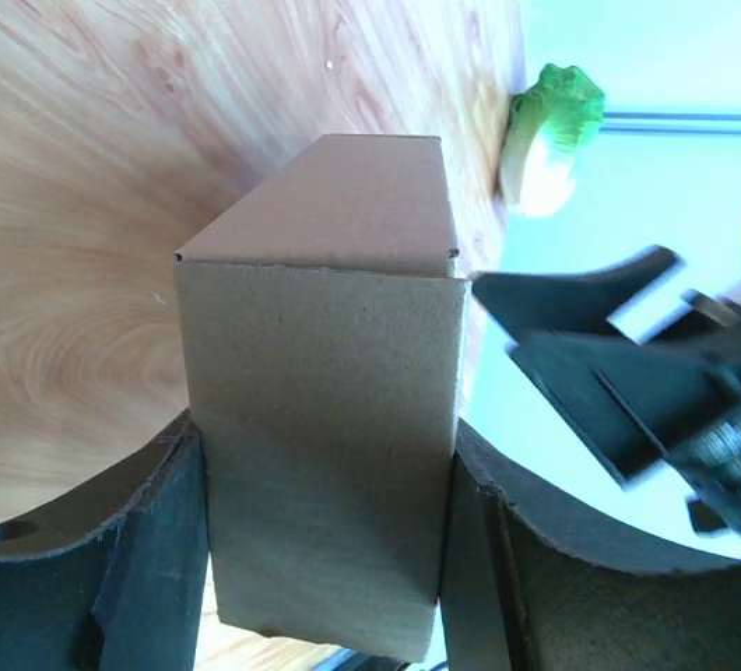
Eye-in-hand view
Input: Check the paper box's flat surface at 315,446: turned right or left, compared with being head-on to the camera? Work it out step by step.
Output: Normal (right, down, forward): x=-0.10, y=0.42, z=-0.90
Result: left
